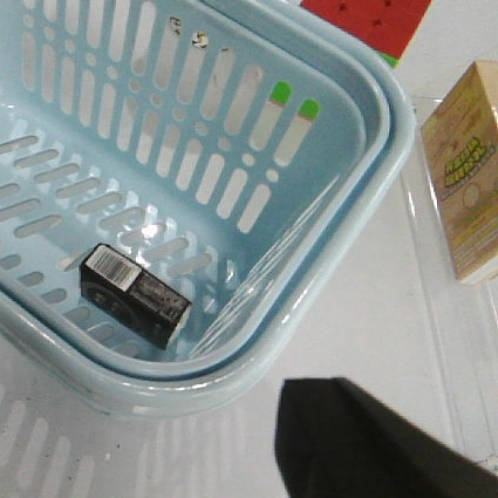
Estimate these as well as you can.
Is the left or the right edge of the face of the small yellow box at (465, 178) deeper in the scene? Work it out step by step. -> Normal (right, down, forward): x=-0.96, y=-0.09, z=-0.27
Result: left
